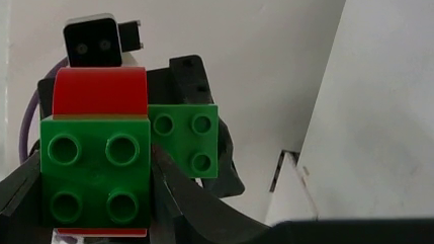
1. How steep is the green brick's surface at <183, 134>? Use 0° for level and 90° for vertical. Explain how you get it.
Normal (right, down, forward): x=0.31, y=0.04, z=-0.95
Up: x=-0.98, y=-0.17, z=-0.11
Result: 78 deg
